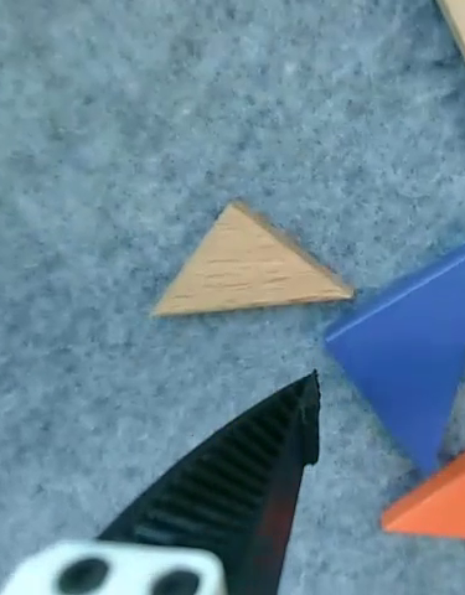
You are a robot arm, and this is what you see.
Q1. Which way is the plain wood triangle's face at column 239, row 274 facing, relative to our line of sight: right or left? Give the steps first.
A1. Normal (right, down, forward): [-0.24, 0.31, -0.92]
Result: left

